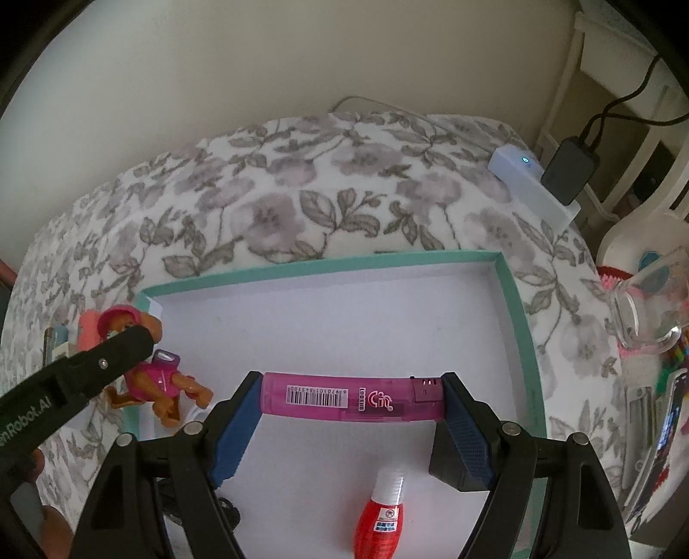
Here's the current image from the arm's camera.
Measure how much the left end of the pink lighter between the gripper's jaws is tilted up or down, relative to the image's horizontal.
2 degrees up

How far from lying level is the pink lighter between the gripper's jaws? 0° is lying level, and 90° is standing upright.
3 degrees

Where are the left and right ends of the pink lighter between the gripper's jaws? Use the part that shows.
column 259, row 394 and column 445, row 400

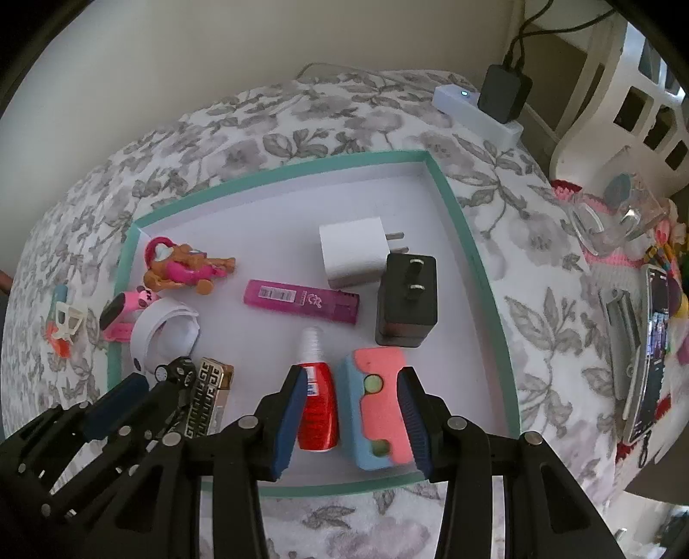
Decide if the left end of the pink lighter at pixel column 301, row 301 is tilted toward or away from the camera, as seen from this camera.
away

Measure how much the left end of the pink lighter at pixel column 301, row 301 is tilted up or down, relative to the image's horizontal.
10 degrees up

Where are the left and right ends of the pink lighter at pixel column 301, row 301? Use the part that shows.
column 244, row 290 and column 358, row 311

